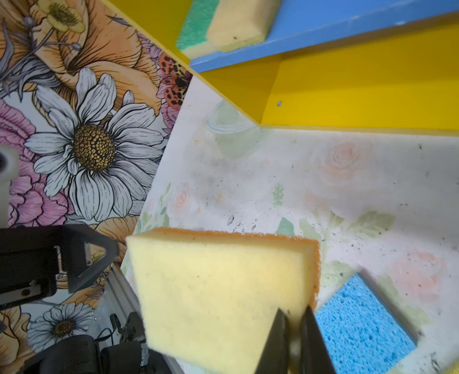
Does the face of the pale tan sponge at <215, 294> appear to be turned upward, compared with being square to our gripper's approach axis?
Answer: Yes
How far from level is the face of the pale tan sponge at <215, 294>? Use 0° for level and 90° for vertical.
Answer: 28 degrees
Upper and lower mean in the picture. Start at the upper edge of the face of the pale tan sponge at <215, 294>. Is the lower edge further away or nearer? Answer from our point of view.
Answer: Further away
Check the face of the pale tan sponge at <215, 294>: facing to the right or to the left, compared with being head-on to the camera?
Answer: Left
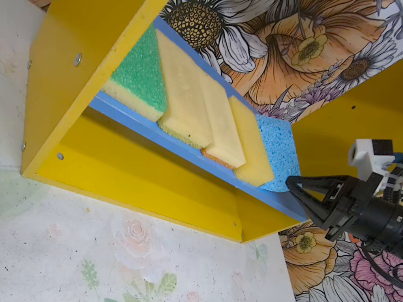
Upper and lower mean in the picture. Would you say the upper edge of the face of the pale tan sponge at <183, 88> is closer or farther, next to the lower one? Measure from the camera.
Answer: Farther
